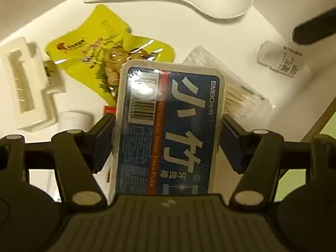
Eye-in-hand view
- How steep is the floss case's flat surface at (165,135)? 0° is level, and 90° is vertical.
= 10 deg
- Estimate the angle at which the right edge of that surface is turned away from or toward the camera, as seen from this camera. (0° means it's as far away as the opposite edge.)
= away from the camera by 1 deg
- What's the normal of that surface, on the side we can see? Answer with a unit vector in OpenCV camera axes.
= x=0.03, y=-0.02, z=-1.00
